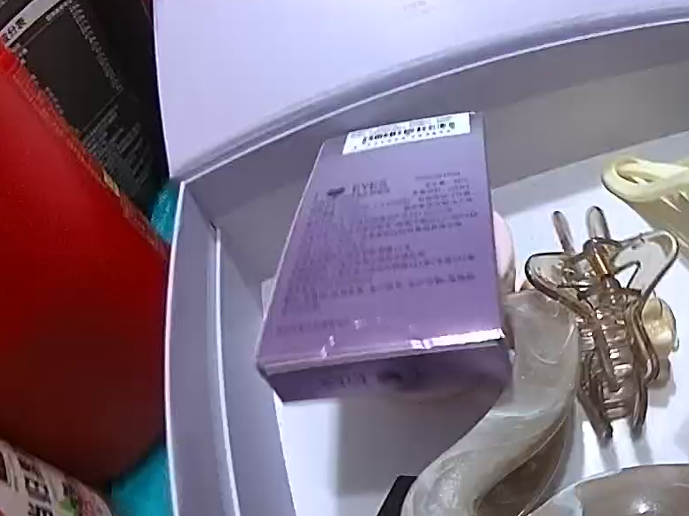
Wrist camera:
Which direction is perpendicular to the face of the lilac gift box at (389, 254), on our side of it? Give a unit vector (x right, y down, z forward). [-0.29, -0.72, -0.63]
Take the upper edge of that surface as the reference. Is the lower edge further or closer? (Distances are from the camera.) Closer
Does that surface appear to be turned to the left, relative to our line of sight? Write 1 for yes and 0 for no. 1
